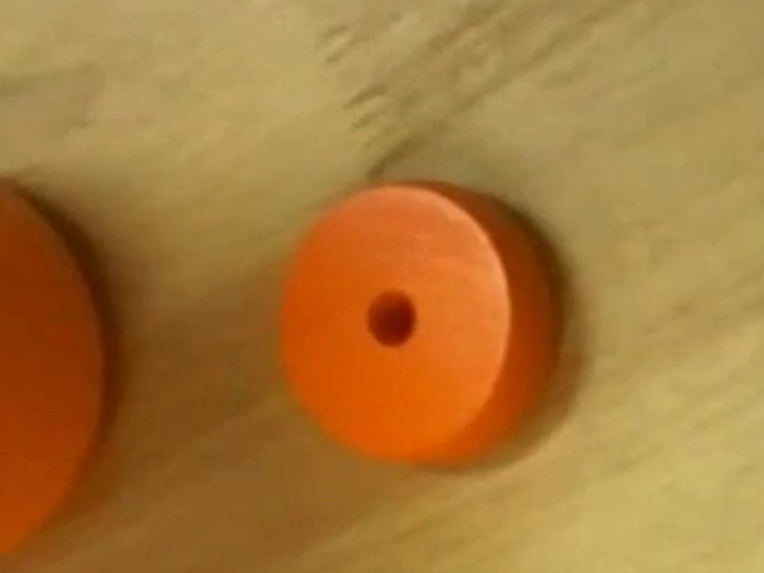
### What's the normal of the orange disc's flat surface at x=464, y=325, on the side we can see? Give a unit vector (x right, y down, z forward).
(-0.60, -0.08, -0.80)

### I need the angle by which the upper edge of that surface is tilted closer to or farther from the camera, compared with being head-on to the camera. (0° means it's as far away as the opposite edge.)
farther from the camera by 4°

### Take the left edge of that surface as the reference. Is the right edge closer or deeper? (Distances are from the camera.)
closer

